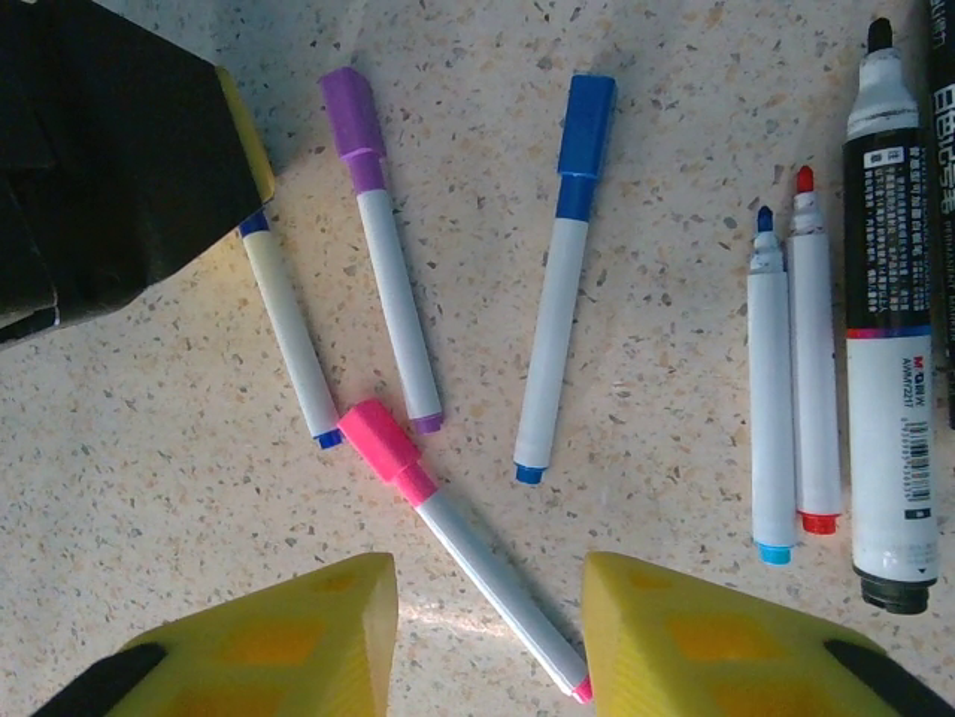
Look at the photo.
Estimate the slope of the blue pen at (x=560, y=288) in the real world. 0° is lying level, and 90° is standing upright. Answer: 3 degrees
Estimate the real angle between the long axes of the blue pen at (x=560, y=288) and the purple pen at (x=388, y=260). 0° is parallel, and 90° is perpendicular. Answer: 22 degrees
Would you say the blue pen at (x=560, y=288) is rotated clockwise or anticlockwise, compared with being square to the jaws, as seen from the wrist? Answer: Clockwise
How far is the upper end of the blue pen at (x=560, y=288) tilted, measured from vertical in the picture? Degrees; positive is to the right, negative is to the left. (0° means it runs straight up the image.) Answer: 10
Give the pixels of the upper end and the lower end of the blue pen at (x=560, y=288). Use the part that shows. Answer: (x=597, y=75) and (x=526, y=483)
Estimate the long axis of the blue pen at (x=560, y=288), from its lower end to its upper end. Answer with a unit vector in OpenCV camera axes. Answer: (0.14, -0.97, -0.20)
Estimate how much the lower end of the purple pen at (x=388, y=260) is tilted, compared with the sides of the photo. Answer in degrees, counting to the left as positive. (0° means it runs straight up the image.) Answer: -14
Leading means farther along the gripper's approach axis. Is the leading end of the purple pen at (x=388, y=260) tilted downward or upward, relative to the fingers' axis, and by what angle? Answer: Up by 70 degrees
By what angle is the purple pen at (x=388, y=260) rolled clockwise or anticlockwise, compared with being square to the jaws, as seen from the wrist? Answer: Anticlockwise by 13 degrees
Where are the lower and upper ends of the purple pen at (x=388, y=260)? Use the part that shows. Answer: (x=430, y=432) and (x=340, y=68)
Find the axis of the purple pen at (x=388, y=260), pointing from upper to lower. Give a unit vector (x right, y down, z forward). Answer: (0.23, 0.97, 0.10)
